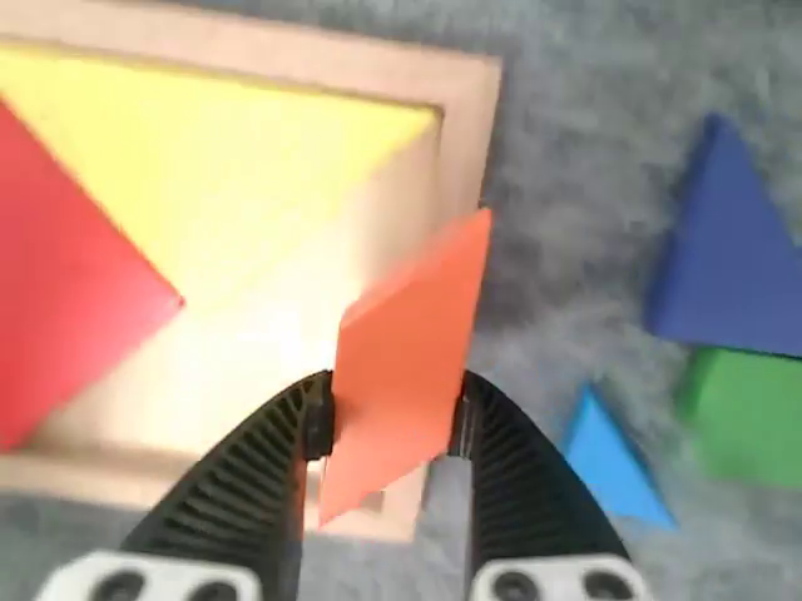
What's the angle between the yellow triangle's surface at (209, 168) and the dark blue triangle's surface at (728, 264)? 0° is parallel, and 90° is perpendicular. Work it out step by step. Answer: Normal (right, down, forward): (-0.11, 0.39, -0.91)
Other normal: (-0.10, 0.34, -0.93)
Result: 3°
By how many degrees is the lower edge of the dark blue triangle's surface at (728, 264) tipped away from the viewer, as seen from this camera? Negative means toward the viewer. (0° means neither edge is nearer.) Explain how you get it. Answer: Normal (right, down, forward): (-0.10, 0.34, -0.93)
Result: 18
